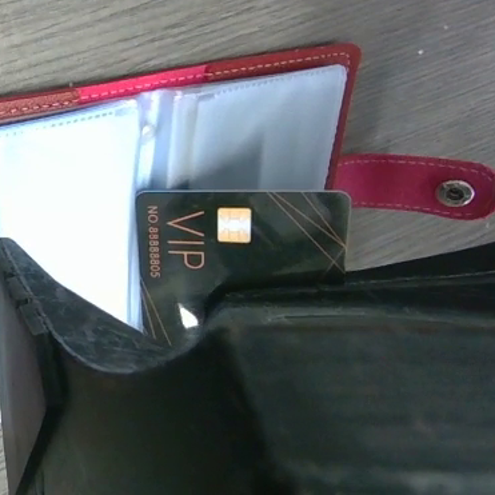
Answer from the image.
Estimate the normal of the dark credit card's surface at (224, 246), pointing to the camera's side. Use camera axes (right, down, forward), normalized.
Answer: x=0.08, y=0.45, z=-0.89
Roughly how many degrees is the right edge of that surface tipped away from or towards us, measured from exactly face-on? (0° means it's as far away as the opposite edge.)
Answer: Away by 3°
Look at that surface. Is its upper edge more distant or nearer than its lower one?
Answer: Nearer
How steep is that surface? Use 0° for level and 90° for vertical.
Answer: 40°
